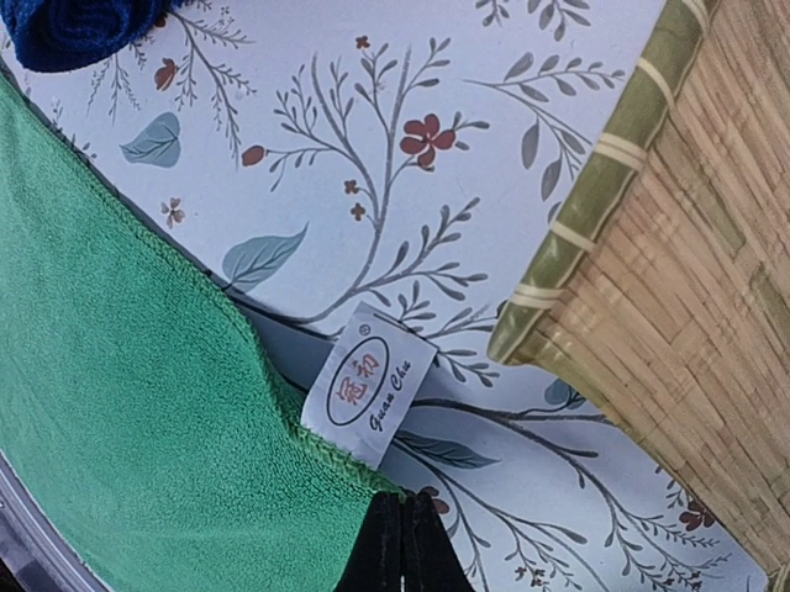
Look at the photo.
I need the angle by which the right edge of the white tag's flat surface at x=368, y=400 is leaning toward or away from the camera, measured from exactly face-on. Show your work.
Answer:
Normal (right, down, forward): x=0.16, y=-0.15, z=-0.98
Result: 6° away from the camera
